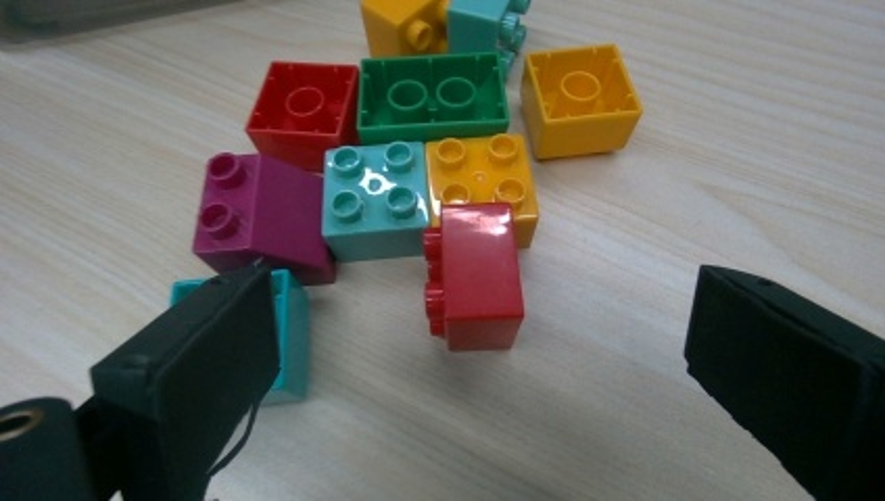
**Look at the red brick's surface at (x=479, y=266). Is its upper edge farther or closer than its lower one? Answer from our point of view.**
Farther.

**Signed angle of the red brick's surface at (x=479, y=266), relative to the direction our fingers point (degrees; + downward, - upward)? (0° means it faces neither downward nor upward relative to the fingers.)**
-43

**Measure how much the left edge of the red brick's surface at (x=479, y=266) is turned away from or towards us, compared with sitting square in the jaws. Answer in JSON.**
{"direction": "away", "degrees": 2}

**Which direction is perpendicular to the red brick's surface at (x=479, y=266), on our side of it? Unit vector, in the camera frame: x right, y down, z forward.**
(-0.02, -0.42, -0.91)

